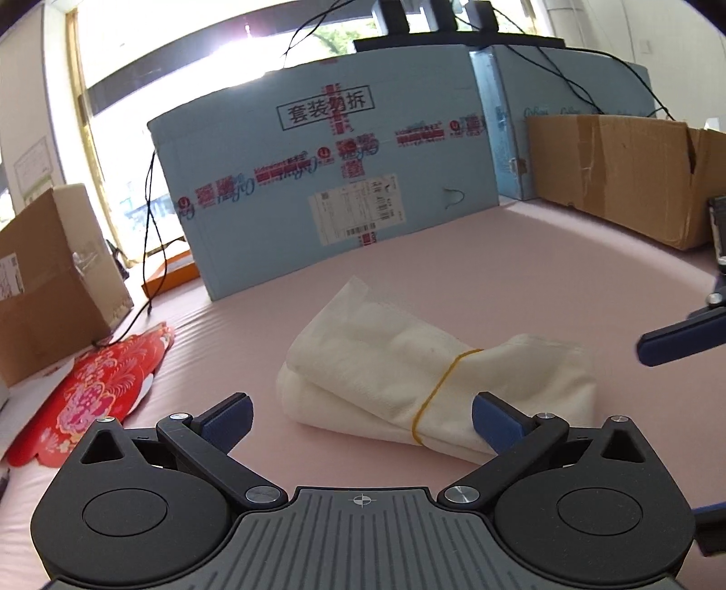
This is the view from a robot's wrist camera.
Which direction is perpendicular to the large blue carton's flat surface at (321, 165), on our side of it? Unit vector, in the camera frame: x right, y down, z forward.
(0.25, 0.34, -0.90)

